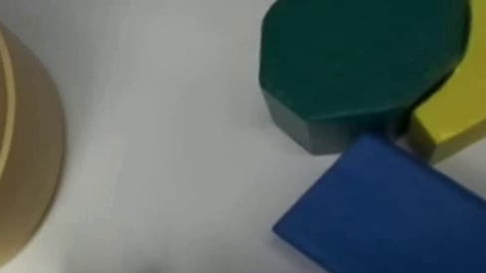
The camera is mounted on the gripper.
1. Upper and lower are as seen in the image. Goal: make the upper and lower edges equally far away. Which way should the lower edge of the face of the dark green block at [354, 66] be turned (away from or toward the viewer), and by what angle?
Turn it 3 deg away from the viewer.
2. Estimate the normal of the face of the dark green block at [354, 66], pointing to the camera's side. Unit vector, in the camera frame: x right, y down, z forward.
[-0.16, 0.01, -0.99]
